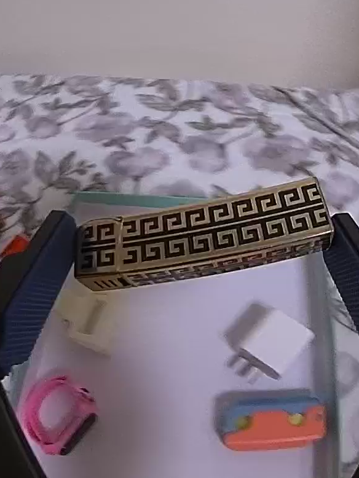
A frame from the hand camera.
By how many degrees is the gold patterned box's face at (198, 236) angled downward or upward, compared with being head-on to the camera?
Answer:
upward by 23 deg
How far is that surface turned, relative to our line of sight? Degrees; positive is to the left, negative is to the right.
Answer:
11
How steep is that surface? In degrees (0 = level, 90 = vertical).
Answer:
13 deg
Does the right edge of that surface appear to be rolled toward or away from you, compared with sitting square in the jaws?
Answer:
toward me
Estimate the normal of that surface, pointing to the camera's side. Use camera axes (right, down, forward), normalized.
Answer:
x=-0.22, y=-0.38, z=-0.90
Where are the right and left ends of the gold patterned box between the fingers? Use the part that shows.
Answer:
(327, 208) and (72, 262)
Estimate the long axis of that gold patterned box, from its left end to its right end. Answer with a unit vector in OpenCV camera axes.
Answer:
x=0.97, y=-0.20, z=-0.16
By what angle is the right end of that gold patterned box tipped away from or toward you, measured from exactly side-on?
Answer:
toward me by 7 deg
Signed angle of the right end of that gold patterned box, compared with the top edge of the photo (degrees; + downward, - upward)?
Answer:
-12
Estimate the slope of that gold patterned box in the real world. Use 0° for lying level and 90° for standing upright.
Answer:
10 deg
